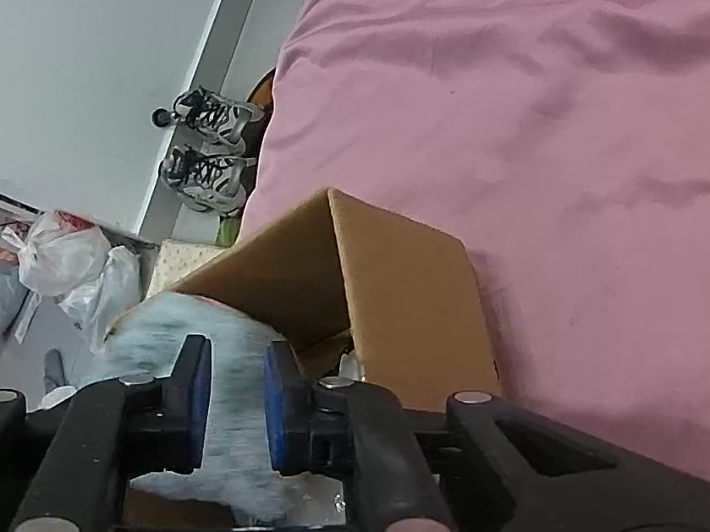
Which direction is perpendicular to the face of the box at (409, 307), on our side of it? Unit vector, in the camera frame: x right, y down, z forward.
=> [0.69, -0.43, -0.58]
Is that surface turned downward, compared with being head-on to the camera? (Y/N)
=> N
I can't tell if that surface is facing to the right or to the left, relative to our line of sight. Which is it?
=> Right.
